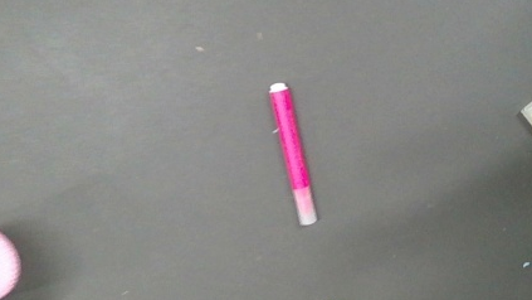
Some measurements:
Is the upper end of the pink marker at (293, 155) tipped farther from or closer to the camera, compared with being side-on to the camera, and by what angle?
Closer by 8 degrees

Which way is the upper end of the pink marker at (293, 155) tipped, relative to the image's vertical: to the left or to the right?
Left

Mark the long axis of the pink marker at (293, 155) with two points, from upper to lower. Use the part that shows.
(278, 83) and (308, 225)

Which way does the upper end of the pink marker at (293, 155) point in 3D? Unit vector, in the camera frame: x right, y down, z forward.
x=-0.22, y=-0.97, z=-0.11

